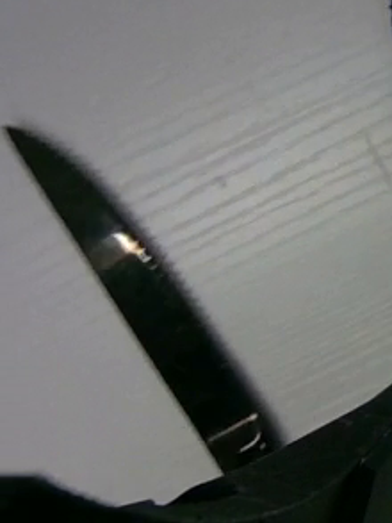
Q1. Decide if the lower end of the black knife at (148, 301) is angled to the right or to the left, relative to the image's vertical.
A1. To the right

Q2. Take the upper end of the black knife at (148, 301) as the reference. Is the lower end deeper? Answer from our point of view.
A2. No

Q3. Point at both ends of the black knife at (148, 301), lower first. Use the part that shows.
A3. (259, 460) and (24, 121)

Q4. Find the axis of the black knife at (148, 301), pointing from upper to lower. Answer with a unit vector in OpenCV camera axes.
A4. [0.51, 0.84, -0.18]

